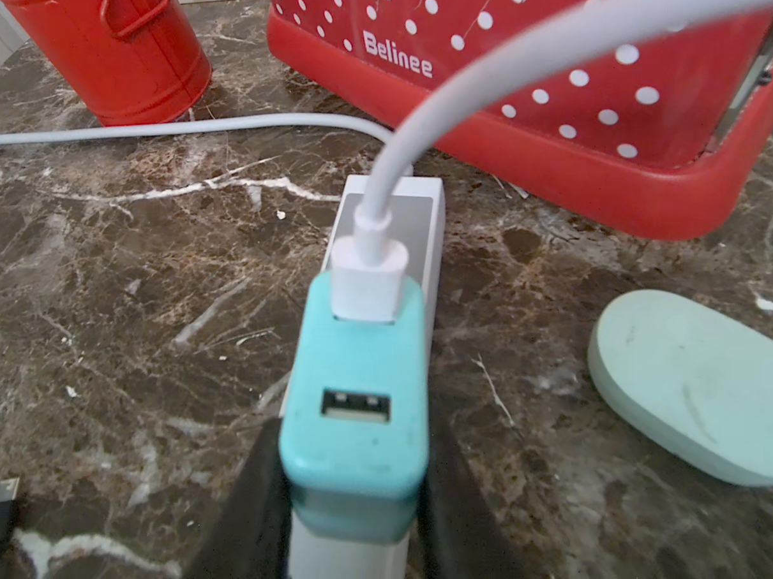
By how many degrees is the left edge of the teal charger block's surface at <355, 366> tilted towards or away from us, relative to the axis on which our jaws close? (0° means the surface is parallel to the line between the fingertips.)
2° away from us
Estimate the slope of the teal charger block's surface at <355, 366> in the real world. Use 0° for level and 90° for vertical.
10°
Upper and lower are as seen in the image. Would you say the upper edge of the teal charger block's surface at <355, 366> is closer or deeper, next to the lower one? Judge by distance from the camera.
Deeper
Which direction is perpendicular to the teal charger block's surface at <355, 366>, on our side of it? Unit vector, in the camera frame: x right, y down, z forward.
x=0.03, y=-0.49, z=-0.87
